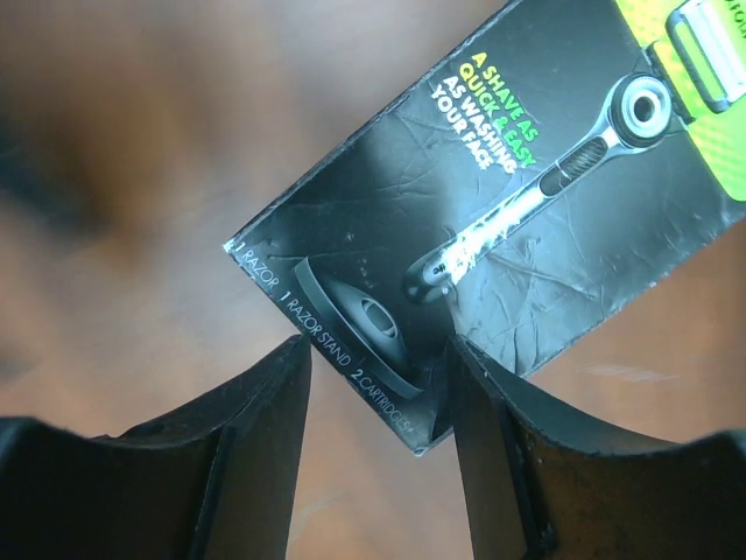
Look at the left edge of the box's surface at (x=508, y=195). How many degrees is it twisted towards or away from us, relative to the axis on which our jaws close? 4 degrees towards
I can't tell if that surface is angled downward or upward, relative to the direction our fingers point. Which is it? up
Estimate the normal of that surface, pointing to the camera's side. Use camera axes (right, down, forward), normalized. x=0.06, y=0.23, z=-0.97
